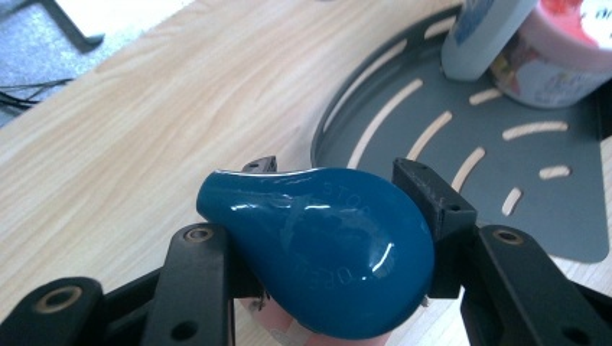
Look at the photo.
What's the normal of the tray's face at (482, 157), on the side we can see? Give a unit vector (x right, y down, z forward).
[-0.05, -0.35, -0.94]
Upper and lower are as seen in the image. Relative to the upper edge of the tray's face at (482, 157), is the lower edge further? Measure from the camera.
no
